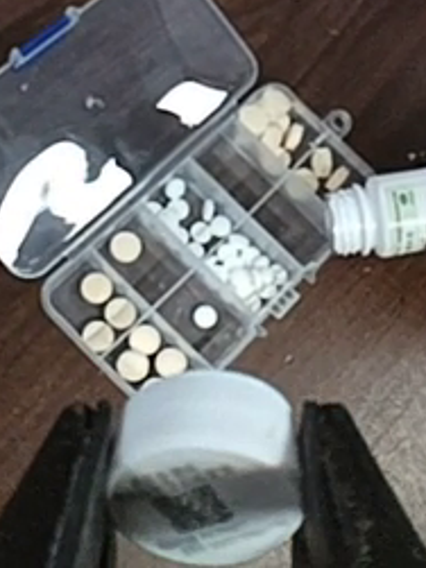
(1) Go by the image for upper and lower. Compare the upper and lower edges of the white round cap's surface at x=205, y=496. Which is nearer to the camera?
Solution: upper
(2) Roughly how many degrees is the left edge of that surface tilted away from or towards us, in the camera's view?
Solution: away by 3°
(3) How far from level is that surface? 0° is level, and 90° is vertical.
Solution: 48°
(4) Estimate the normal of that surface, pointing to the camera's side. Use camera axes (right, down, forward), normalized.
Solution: (-0.03, 0.59, -0.81)
